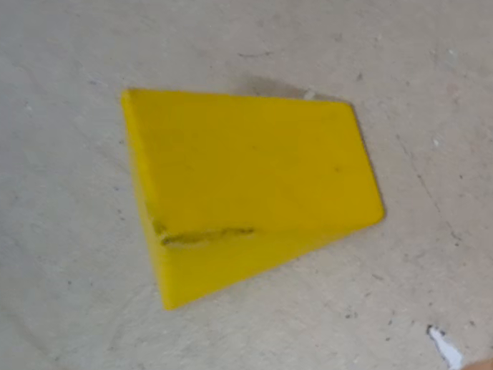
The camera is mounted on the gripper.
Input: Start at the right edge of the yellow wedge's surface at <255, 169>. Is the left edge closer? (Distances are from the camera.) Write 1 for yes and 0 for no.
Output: 1
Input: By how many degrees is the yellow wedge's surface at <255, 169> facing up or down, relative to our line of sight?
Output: 26° up
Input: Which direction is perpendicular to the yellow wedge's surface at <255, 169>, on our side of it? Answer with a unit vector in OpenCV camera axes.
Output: x=0.13, y=-0.41, z=-0.90
